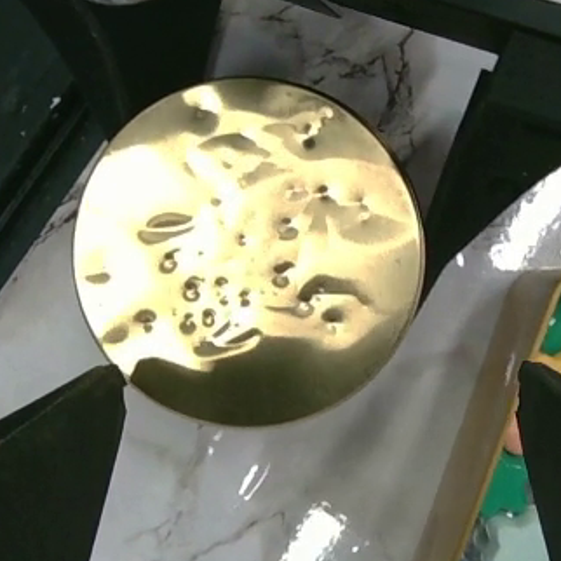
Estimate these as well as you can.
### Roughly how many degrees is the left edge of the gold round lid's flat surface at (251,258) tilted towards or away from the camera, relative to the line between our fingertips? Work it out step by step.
Normal (right, down, forward): (-0.13, -0.01, -0.99)
Line between the fingertips: (1.00, -0.01, -0.09)
Result: away by 2 degrees

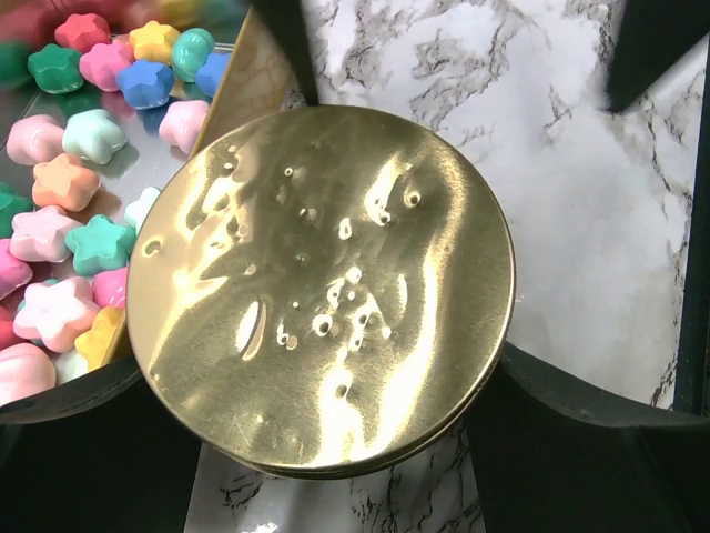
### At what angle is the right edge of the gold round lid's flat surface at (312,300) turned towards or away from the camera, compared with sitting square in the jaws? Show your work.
Normal (right, down, forward): (-0.03, -0.39, -0.92)
Line between the fingertips: (1.00, 0.00, -0.01)
Result: towards by 1 degree

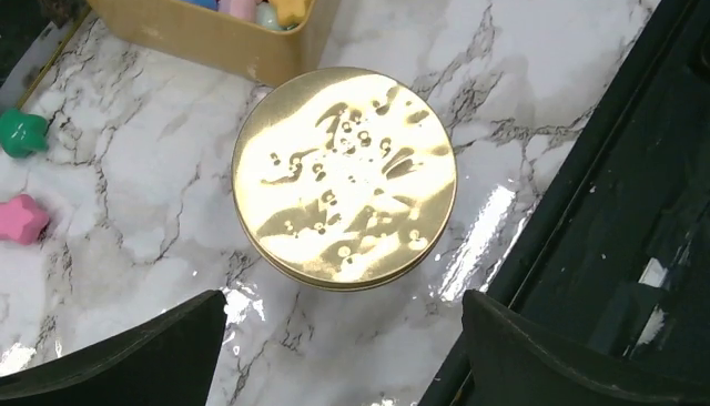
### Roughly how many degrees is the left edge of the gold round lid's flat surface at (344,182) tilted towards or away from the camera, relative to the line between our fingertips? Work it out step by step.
Normal (right, down, forward): (0.02, -0.26, -0.96)
Line between the fingertips: (1.00, 0.00, -0.01)
Result: towards by 2 degrees

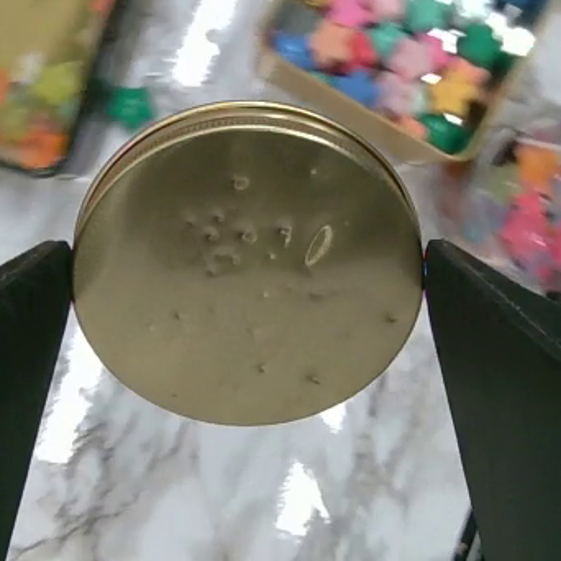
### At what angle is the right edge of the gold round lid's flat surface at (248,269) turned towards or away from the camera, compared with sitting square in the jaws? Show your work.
Normal (right, down, forward): (0.04, 0.48, -0.88)
Line between the fingertips: (1.00, 0.00, 0.00)
Result: away by 2 degrees

